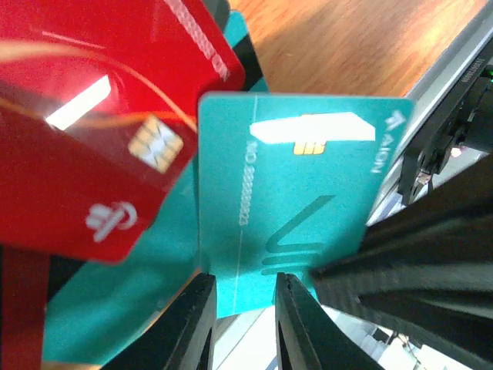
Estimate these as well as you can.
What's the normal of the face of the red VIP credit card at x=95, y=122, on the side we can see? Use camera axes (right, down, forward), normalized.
[0.71, 0.43, -0.56]
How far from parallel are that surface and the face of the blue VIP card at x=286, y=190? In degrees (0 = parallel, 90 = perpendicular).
32°.
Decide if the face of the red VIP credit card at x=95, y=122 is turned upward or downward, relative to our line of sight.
Down.
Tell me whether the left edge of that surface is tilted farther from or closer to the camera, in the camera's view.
Closer.
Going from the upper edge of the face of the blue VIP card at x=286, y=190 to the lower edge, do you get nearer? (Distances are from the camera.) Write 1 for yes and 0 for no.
0
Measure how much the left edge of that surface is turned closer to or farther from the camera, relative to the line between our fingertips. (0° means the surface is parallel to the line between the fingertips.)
Closer by 14°.
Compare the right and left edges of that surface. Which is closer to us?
Left.
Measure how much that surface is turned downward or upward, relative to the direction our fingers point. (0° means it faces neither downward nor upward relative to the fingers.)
Down by 10°.
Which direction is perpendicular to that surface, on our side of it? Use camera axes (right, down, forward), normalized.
[0.23, 0.58, -0.78]
